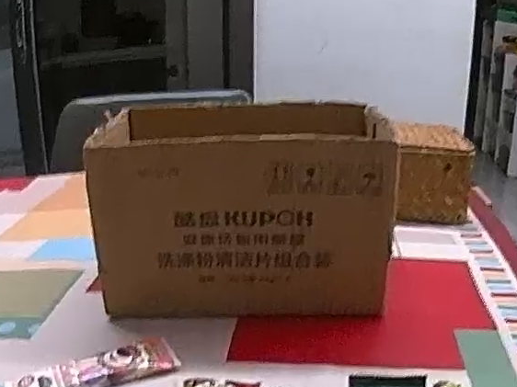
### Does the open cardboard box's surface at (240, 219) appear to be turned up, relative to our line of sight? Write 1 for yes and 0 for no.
0

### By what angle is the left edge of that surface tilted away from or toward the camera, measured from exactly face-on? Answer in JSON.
{"direction": "away", "degrees": 5}

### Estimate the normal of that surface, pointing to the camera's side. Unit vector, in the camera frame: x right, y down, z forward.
x=-0.05, y=0.35, z=-0.94

